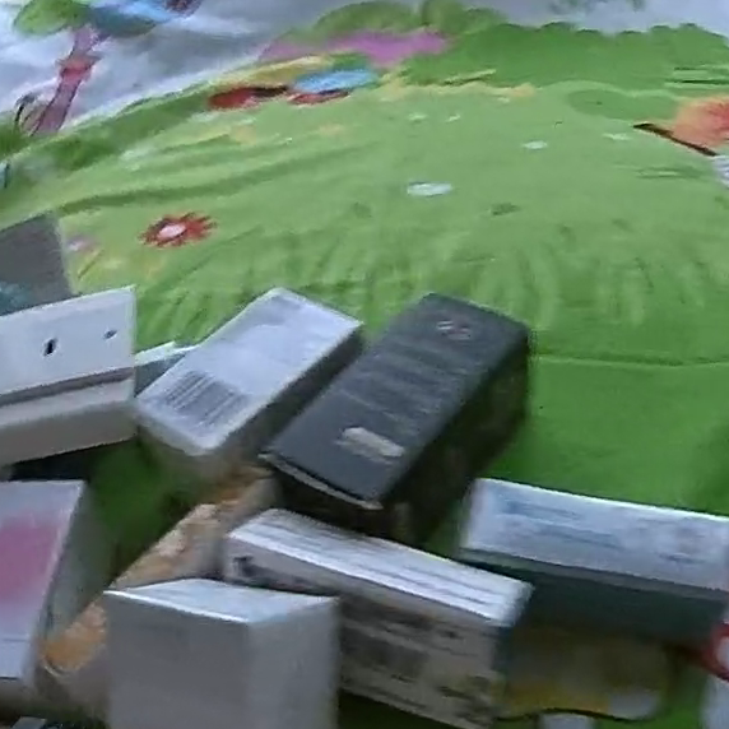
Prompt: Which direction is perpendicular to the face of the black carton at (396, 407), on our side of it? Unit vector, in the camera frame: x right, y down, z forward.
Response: (-0.12, -0.73, -0.67)

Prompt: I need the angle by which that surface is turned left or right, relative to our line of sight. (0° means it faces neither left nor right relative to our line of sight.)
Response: 7 degrees left

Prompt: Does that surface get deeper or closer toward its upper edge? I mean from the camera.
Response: Deeper

